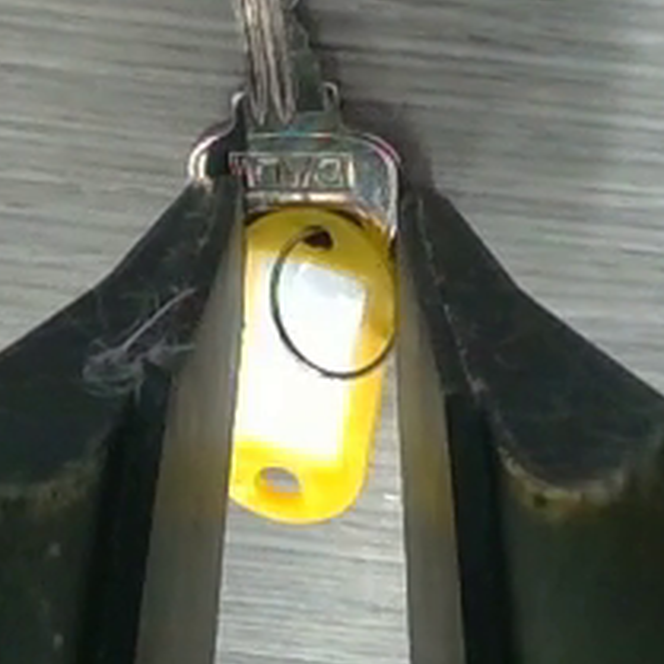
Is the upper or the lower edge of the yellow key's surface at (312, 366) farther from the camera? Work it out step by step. Normal (right, down, forward): (-0.02, 0.55, -0.83)
Result: Lower.
